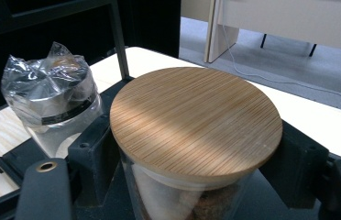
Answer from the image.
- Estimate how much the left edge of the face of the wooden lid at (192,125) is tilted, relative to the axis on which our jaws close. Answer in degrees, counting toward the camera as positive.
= 5
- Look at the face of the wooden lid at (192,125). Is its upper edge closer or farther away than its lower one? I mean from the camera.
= Farther away
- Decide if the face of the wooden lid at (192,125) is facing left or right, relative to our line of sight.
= Right
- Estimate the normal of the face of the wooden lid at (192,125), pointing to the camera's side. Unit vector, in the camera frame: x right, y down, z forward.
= x=0.10, y=-0.72, z=-0.69
